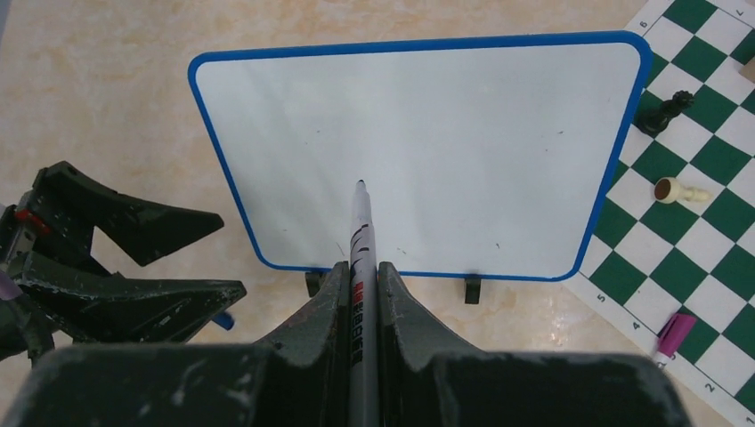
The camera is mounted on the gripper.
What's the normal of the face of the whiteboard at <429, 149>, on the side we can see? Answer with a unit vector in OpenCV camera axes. [-0.13, 0.63, -0.77]
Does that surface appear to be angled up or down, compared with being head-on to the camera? Down
